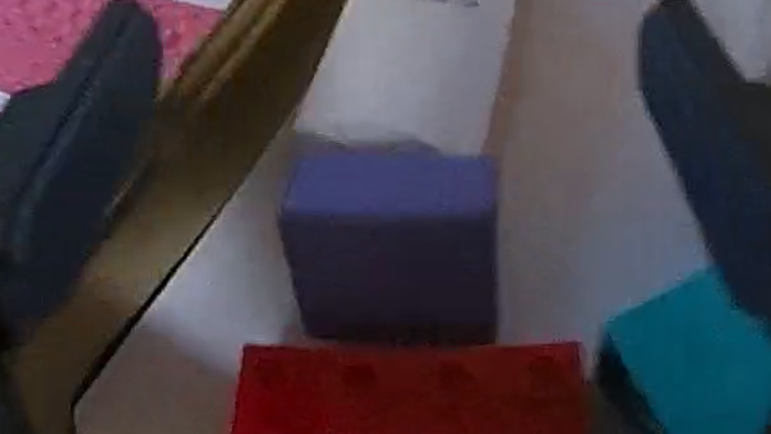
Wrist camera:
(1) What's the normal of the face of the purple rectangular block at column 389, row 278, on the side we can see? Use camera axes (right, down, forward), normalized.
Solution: x=-0.09, y=0.70, z=-0.71
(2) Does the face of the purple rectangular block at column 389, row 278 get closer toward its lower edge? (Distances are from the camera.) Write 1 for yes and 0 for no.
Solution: 0
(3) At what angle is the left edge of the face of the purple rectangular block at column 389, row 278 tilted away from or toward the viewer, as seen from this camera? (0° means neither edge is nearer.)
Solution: 7° away from the viewer.
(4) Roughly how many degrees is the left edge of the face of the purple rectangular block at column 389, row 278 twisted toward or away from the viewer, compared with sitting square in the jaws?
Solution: 5° away from the viewer.
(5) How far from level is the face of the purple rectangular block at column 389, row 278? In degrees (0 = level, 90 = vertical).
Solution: 71°.
